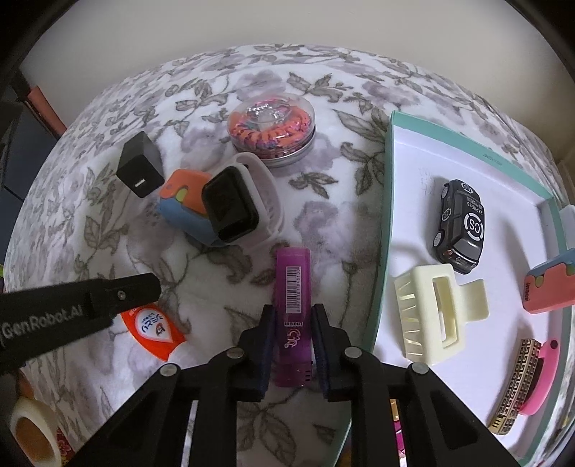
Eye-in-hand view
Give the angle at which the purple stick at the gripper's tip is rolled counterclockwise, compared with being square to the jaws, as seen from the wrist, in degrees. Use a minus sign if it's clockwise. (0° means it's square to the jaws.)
1
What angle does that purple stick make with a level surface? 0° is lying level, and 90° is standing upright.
1°
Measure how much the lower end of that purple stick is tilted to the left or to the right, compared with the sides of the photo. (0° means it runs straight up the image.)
1° right
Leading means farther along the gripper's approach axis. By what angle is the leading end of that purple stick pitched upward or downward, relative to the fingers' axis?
58° up
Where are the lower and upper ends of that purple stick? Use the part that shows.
(294, 387) and (292, 247)
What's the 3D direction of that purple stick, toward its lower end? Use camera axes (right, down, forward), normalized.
[0.01, 0.93, -0.38]
